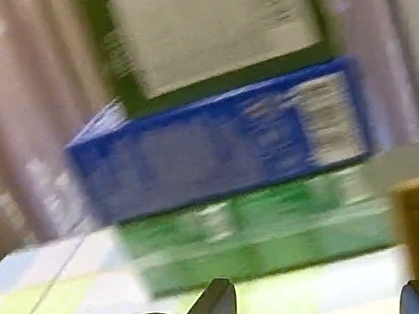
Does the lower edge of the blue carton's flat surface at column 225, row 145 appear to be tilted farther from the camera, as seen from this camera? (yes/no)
Yes.
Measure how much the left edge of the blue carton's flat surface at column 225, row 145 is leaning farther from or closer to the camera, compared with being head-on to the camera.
Farther from the camera by 11 degrees.
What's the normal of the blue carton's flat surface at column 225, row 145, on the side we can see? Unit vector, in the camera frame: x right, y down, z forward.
x=-0.21, y=0.43, z=-0.88
